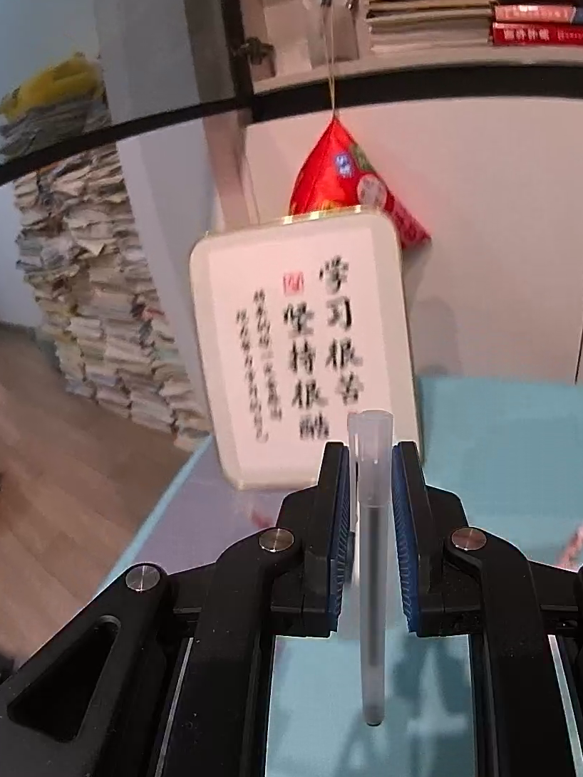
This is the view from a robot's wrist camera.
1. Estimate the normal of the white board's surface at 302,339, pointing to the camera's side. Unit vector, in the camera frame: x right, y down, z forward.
[-0.22, 0.22, -0.95]
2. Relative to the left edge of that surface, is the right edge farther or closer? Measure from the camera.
closer
